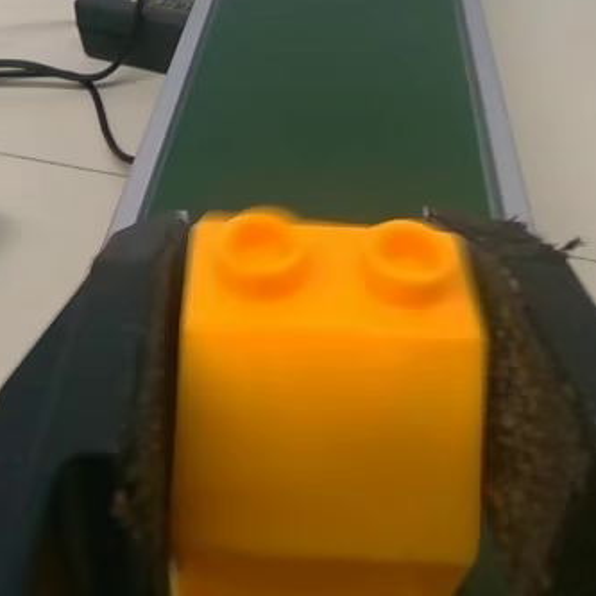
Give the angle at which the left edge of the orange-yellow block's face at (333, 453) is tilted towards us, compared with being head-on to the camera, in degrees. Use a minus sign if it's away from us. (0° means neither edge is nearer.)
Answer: 7
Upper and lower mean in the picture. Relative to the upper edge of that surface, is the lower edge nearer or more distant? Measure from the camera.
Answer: more distant
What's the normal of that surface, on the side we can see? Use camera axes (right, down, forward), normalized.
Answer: x=0.07, y=0.31, z=-0.95
